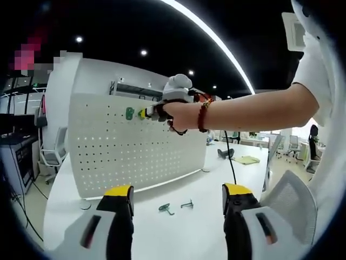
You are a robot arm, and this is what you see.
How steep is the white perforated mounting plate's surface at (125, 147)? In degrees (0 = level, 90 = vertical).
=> 90°
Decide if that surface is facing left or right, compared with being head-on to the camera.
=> right
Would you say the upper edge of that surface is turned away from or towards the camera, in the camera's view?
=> towards
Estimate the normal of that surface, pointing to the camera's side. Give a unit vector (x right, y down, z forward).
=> [0.65, 0.09, -0.76]
